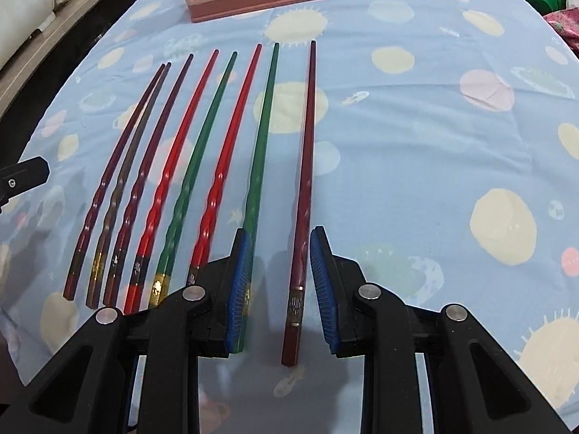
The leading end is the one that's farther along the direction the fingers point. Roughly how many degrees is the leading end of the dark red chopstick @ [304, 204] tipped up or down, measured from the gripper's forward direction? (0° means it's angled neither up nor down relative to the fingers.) 44 degrees up
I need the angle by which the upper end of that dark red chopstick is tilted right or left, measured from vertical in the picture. 4 degrees right
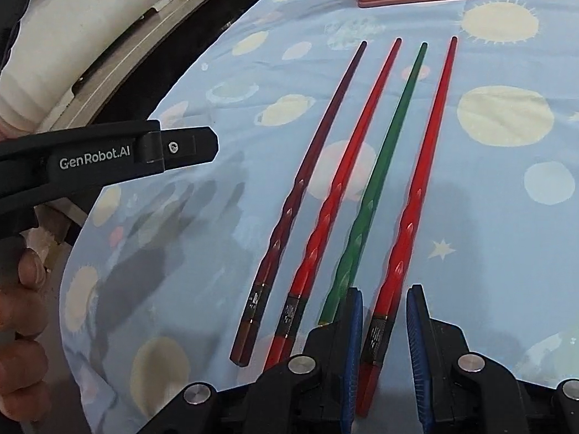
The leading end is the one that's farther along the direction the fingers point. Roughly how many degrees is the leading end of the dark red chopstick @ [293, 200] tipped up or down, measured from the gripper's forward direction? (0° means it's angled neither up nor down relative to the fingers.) 46 degrees up
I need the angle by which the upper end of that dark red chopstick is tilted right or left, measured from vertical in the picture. 22 degrees right
